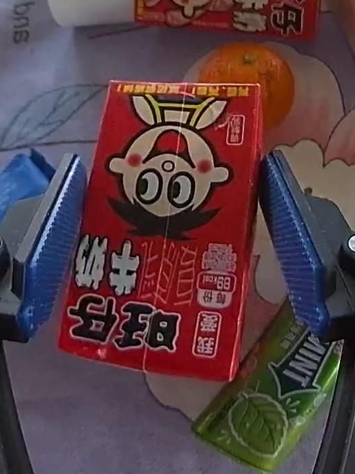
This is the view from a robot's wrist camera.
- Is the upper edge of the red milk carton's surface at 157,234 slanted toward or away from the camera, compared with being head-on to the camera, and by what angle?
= Away by 5 degrees.
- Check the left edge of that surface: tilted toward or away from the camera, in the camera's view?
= Away.
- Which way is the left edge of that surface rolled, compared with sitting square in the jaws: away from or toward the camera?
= Away.
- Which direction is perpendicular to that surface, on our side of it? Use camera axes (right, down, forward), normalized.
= [-0.12, -0.09, -0.99]
